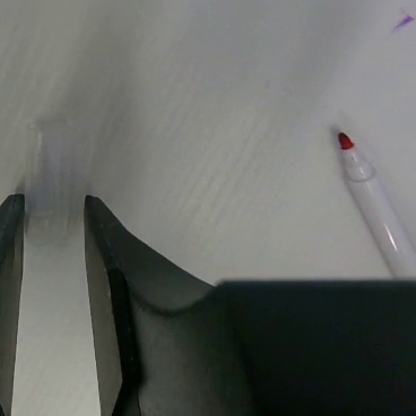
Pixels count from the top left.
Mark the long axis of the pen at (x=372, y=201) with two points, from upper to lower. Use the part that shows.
(x=340, y=132) and (x=407, y=277)
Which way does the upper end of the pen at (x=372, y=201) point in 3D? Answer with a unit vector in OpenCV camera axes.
x=-0.41, y=-0.77, z=-0.49
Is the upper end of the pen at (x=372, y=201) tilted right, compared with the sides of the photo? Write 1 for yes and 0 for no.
0
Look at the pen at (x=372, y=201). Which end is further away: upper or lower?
The lower end.
